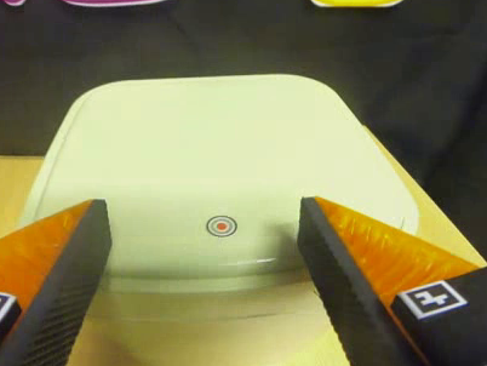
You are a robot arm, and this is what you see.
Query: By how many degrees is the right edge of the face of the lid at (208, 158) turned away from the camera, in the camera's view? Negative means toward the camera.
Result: 1
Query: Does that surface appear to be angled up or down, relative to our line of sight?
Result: up
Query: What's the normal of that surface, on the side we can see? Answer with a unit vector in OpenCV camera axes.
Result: [0.05, -0.71, -0.70]
